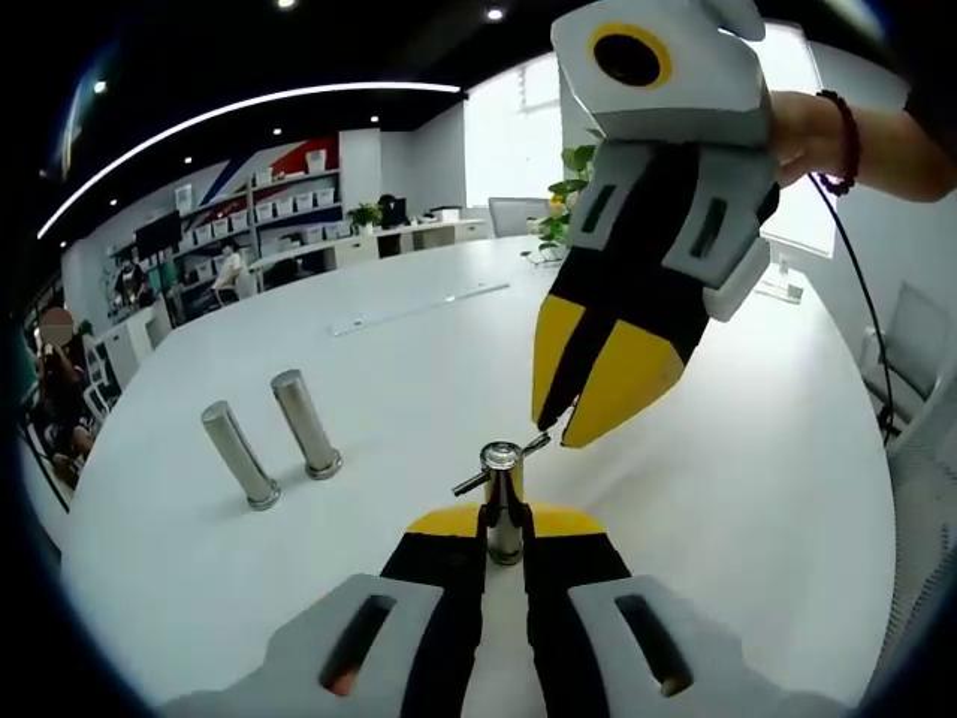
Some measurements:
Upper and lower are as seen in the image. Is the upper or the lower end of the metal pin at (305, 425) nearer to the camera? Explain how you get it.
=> Ends: upper (282, 372); lower (331, 476)
Axis, lower to upper (right, down, forward): (-0.09, -0.88, -0.47)
Result: upper
